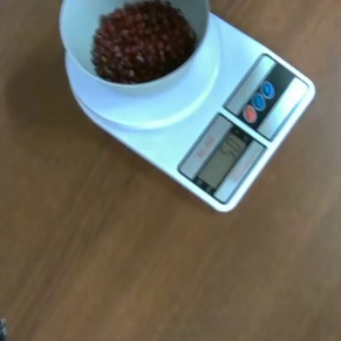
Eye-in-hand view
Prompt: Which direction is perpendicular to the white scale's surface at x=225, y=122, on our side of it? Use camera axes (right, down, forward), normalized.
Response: x=0.01, y=-0.19, z=-0.98

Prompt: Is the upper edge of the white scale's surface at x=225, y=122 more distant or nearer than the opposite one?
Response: more distant

